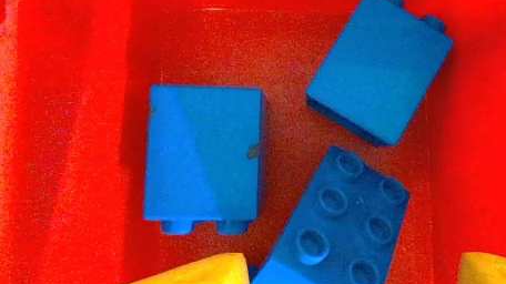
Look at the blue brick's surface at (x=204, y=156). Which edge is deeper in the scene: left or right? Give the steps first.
Normal (right, down, forward): [-0.09, -0.02, -1.00]
Result: left

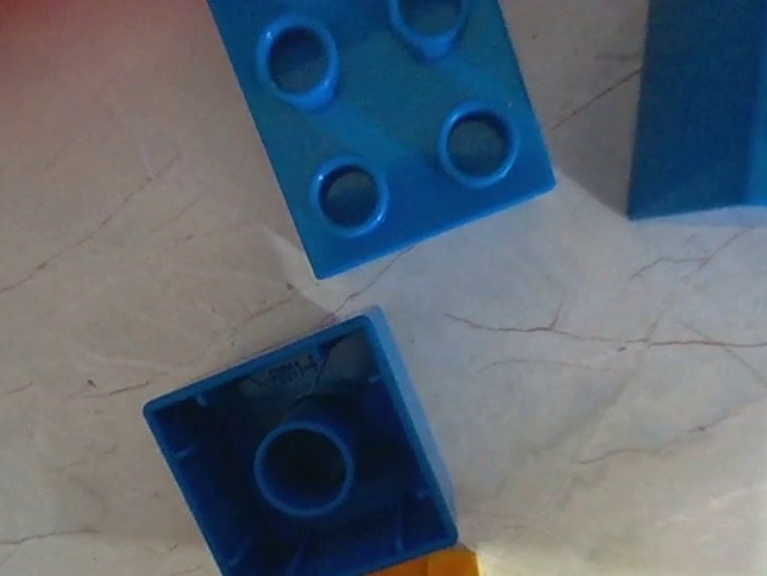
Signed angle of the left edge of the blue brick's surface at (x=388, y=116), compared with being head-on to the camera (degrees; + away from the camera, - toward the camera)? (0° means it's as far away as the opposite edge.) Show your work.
Normal (right, down, forward): [-0.07, 0.06, -1.00]
Result: 4

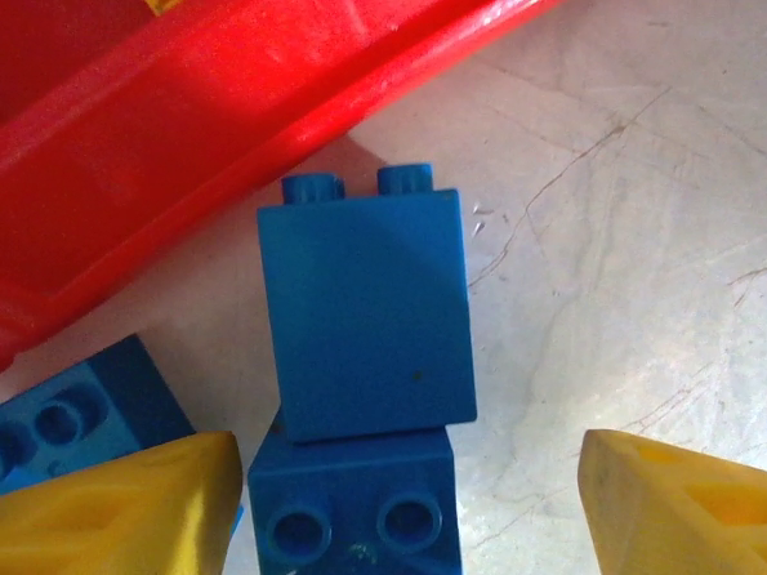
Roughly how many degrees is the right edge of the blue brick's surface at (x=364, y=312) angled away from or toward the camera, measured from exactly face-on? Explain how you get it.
Normal (right, down, forward): [0.01, 0.13, -0.99]
Result: 2 deg toward

